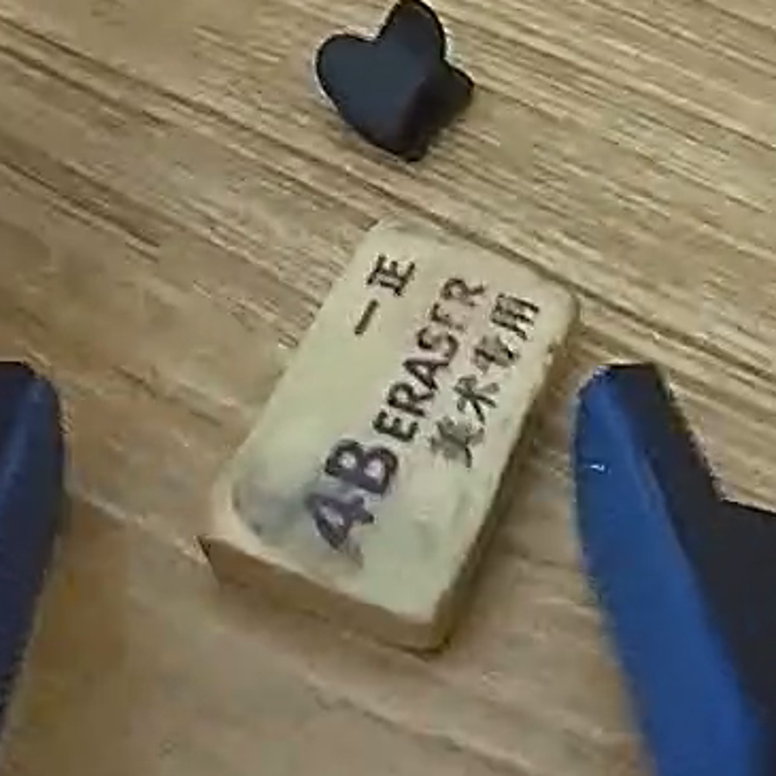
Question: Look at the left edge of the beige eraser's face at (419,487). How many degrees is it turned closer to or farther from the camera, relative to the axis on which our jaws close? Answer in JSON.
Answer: {"direction": "farther", "degrees": 3}

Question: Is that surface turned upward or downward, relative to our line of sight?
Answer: Up.

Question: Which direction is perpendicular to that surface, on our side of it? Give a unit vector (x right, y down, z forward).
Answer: x=0.00, y=-0.50, z=-0.86

